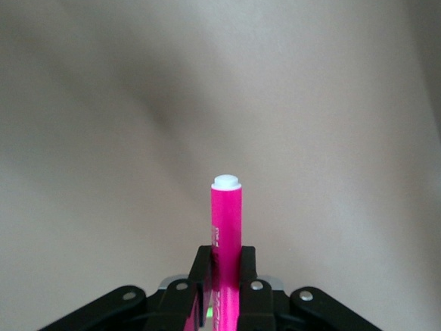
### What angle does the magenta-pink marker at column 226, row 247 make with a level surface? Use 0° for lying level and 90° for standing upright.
19 degrees

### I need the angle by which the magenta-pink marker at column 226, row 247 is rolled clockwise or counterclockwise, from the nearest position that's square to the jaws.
Clockwise by 2 degrees

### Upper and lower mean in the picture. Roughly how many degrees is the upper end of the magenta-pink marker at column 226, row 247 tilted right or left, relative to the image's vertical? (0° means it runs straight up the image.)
Right by 1 degree

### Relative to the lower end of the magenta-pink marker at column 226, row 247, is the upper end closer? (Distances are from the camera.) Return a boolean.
True

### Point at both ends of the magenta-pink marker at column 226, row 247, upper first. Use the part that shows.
column 227, row 174 and column 225, row 330

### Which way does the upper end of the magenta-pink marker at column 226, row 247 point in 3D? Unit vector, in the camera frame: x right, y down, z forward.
[0.01, -0.98, -0.18]

